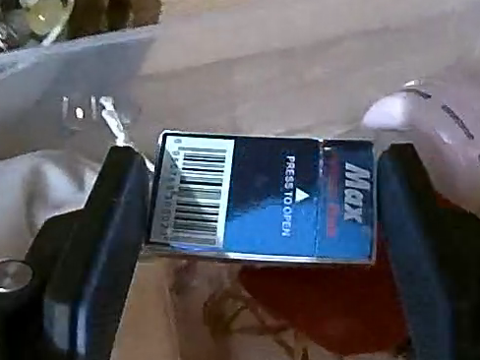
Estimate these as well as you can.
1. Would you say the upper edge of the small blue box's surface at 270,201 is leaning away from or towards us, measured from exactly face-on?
away
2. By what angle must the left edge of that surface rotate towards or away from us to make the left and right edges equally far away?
turn it towards us by 4 degrees
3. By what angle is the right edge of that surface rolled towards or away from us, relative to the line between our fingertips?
towards by 5 degrees
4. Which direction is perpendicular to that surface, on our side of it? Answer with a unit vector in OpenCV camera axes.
[-0.11, -0.31, -0.95]
